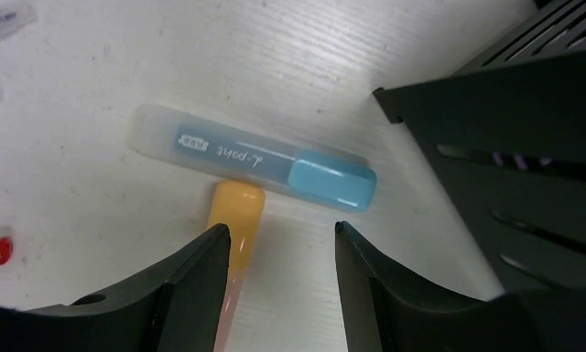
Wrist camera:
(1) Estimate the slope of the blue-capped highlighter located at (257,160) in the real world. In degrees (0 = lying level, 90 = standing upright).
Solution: 4 degrees
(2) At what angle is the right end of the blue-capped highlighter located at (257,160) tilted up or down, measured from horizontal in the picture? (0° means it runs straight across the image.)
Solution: 16 degrees down
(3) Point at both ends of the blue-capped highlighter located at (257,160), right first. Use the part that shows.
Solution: (373,194) and (132,125)
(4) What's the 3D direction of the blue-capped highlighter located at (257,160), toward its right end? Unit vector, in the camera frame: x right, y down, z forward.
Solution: [0.95, 0.27, 0.11]
